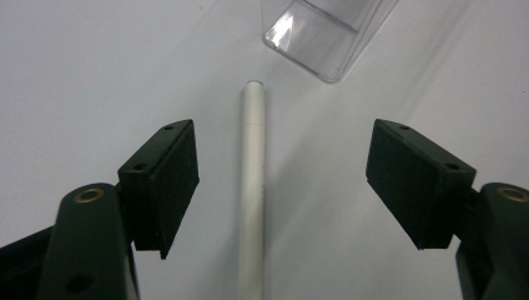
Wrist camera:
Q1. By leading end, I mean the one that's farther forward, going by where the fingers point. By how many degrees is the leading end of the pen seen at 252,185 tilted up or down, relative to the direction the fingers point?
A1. up by 62 degrees

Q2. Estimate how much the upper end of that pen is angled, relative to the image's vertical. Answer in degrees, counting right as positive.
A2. 1

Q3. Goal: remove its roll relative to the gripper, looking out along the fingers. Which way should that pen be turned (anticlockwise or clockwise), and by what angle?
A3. turn it anticlockwise by 1 degree

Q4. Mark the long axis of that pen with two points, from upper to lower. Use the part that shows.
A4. 254,81 and 249,299

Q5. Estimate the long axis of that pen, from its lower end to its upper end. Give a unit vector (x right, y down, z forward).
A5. x=0.02, y=-0.98, z=0.18

